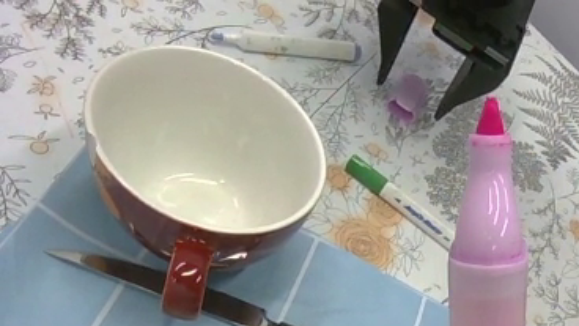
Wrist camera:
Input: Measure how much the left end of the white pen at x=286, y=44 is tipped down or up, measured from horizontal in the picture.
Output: 6 deg up
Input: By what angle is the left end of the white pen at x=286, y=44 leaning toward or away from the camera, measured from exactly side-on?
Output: 21 deg toward
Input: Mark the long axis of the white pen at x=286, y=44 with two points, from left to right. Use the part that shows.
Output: x=208, y=36 and x=359, y=52
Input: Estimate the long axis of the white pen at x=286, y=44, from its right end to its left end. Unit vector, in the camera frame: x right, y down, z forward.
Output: x=-0.94, y=0.05, z=-0.35
